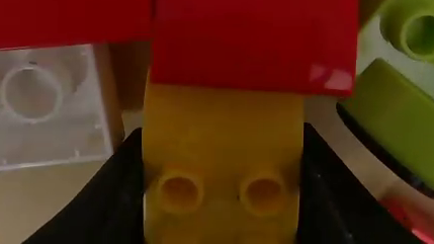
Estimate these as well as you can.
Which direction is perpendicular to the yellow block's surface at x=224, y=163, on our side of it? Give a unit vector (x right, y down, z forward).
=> (-0.01, 0.34, -0.94)
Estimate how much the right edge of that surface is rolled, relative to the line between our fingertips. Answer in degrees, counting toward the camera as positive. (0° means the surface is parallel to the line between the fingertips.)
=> -1
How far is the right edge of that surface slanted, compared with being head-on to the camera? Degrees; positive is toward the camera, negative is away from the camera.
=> -1
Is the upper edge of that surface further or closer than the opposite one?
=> closer
